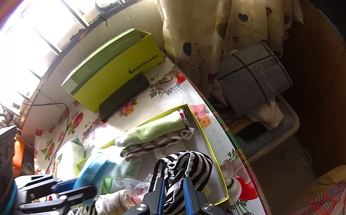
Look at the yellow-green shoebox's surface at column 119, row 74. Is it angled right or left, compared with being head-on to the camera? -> Right
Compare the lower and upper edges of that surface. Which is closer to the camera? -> Upper
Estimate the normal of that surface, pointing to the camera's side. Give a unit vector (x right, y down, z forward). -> [0.44, 0.61, -0.66]
